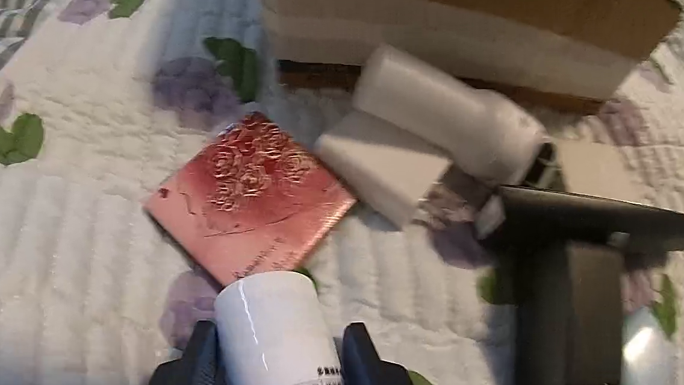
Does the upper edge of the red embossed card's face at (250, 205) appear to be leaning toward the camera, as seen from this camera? Nope.
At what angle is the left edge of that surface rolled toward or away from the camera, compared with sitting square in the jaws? 5° toward.
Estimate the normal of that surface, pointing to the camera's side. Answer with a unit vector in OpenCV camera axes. x=0.26, y=-0.43, z=-0.87
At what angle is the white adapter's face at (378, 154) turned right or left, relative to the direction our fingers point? 12° left.
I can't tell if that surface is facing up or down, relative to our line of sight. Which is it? Up.
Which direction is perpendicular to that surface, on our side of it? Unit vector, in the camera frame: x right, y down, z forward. x=-0.01, y=-0.31, z=-0.95
